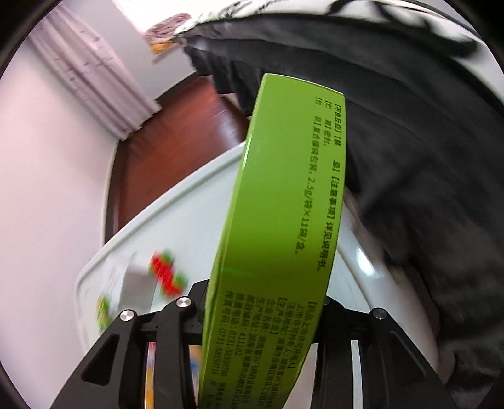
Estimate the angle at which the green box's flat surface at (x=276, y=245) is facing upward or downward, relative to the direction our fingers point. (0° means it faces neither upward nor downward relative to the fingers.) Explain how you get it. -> Normal (right, down, forward): (0.01, -0.14, -0.99)
Fingers: (0.01, -0.19, 0.98)
Result: Upward by 19°
